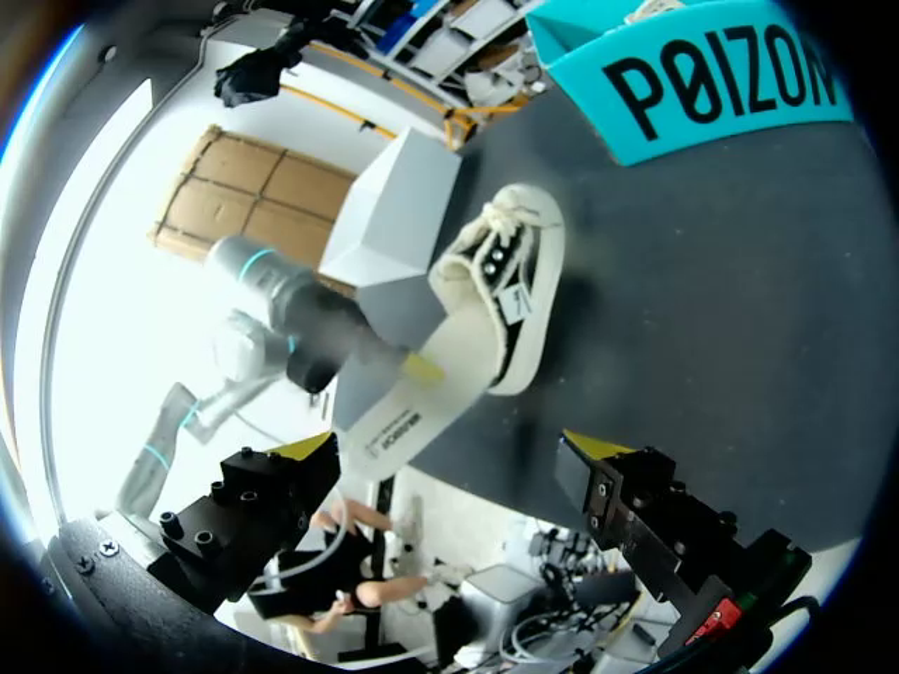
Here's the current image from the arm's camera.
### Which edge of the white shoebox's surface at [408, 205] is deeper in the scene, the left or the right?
Right.

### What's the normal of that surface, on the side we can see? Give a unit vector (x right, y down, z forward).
[0.59, 0.09, -0.80]

